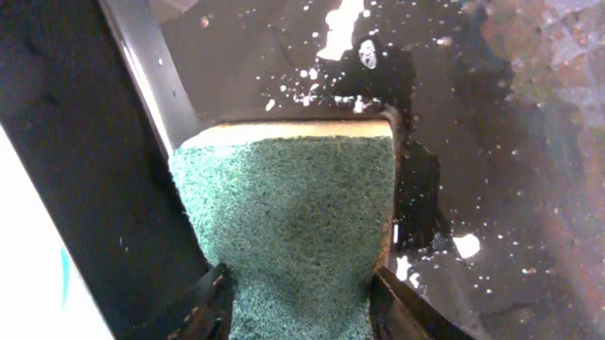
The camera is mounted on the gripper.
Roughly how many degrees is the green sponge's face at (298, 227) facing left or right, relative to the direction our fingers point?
5° left

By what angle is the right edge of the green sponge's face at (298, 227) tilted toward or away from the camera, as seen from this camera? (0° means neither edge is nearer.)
6° toward

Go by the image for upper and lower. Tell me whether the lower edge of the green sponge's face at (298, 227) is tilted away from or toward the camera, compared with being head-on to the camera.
Away

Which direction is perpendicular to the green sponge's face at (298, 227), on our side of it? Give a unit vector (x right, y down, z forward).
[-0.08, 0.32, -0.94]

